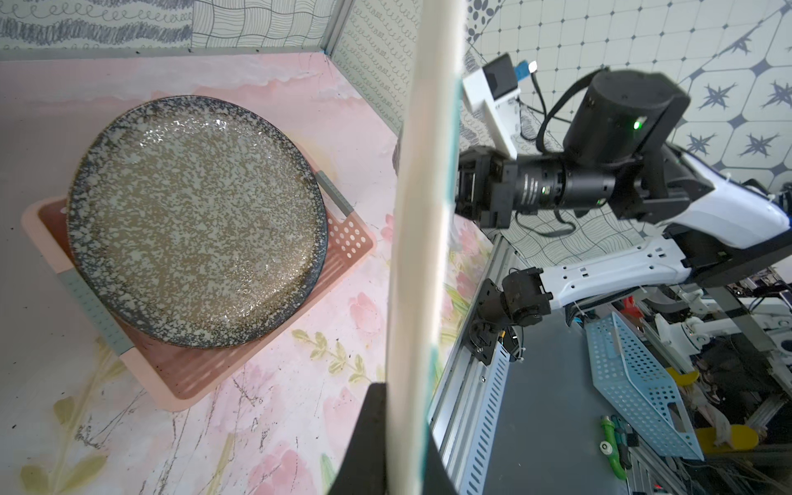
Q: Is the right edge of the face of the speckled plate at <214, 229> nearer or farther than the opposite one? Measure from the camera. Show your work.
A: Normal (right, down, forward): (0.79, -0.09, -0.61)
Result: farther
